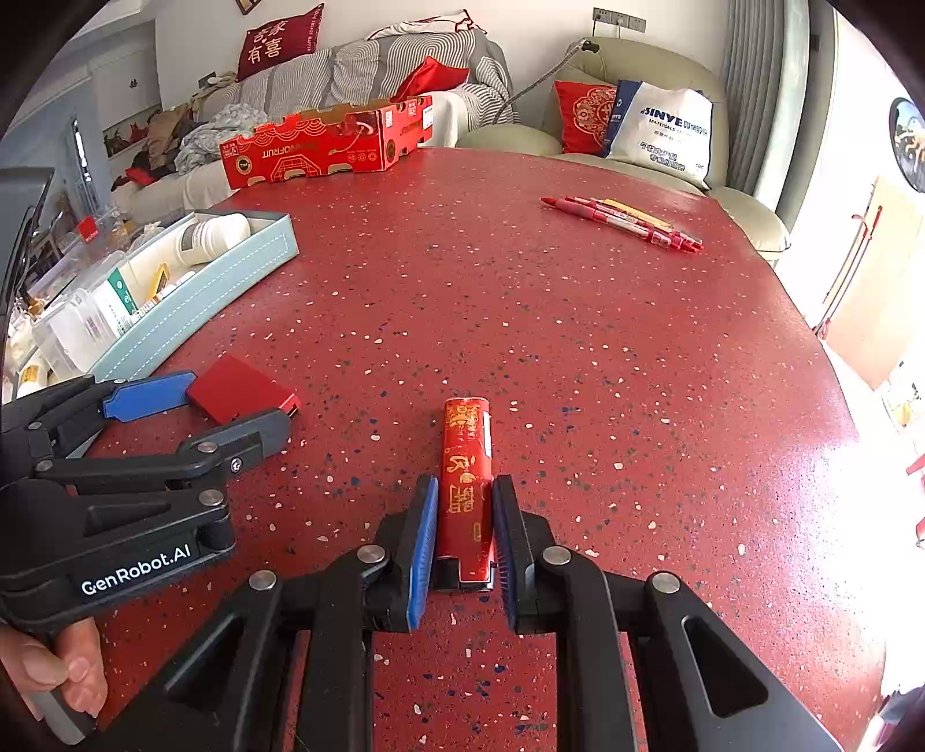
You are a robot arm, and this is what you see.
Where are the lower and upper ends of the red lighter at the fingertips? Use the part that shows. <462, 591> and <468, 397>
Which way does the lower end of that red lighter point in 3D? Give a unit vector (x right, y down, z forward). (-0.03, 0.71, -0.70)
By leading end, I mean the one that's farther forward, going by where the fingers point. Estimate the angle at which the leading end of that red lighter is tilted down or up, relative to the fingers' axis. up by 34°
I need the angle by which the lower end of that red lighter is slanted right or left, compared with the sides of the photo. left by 2°
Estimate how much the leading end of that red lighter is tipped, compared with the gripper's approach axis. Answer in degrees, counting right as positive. 2
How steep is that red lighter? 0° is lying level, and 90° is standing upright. 3°
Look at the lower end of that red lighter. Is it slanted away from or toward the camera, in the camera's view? toward the camera
